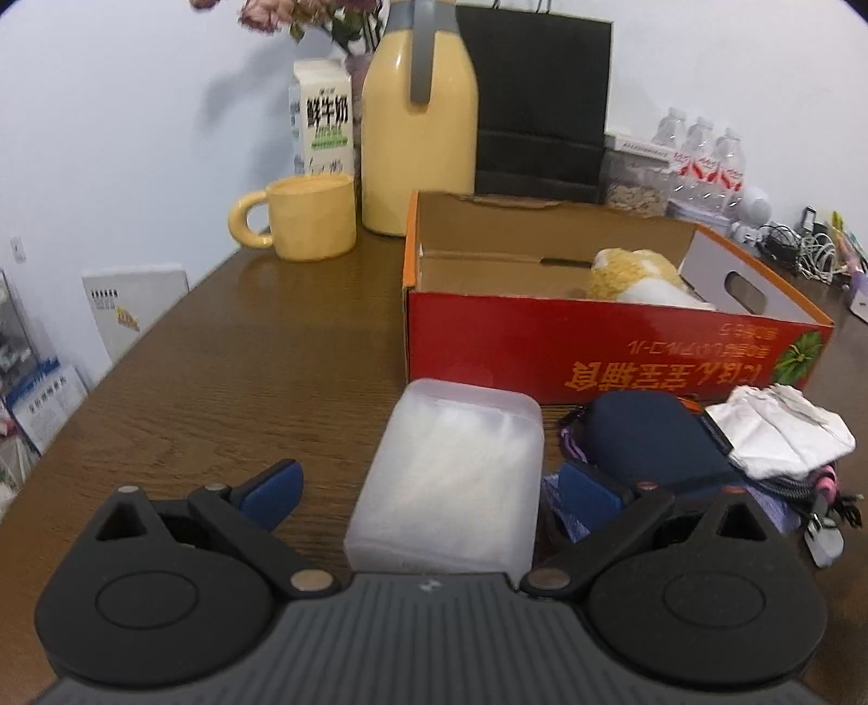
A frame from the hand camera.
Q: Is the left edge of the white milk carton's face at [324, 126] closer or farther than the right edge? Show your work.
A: Normal (right, down, forward): x=0.48, y=0.49, z=-0.73
Result: closer
